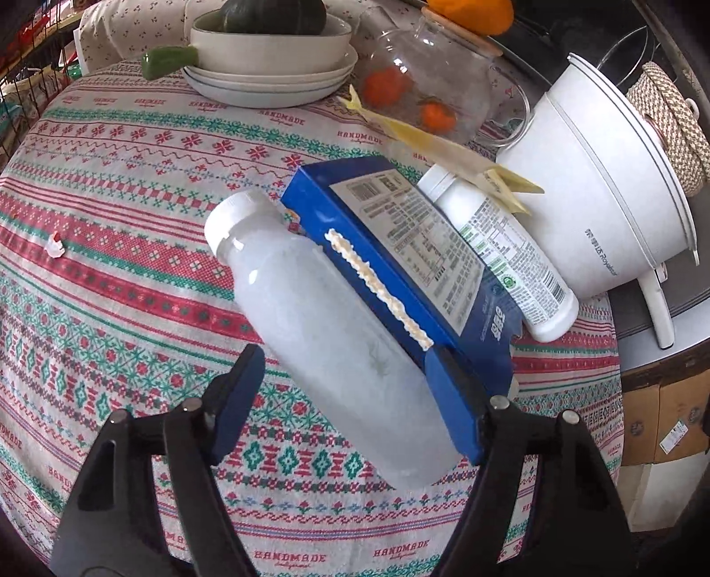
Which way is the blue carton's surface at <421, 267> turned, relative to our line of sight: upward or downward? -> upward
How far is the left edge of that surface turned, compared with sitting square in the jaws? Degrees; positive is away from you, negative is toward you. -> -30
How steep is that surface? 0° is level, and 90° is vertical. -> 19°
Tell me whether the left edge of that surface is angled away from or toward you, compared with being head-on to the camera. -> toward me
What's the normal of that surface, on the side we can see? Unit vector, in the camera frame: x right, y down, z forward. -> (0.55, -0.45, -0.70)
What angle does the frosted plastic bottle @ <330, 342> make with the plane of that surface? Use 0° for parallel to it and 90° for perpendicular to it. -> 5°
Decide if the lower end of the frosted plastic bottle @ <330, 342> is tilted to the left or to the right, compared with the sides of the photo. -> to the right
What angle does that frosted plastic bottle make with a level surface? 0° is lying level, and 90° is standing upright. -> 4°
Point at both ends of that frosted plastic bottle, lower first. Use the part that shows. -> <445, 473> and <225, 199>
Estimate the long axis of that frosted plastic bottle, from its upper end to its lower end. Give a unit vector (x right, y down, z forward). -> (0.63, 0.76, -0.12)
